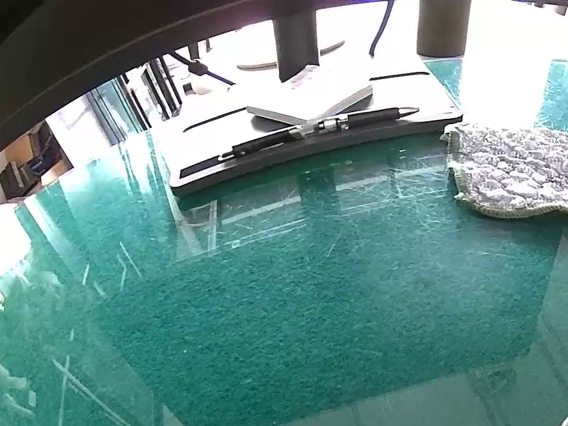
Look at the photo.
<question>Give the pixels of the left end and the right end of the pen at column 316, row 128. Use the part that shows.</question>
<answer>column 217, row 157 and column 418, row 109</answer>
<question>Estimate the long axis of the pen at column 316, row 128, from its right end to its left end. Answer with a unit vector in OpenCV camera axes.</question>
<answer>x=-0.97, y=0.25, z=0.07</answer>
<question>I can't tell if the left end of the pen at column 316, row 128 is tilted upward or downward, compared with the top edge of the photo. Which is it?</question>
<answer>Down</answer>
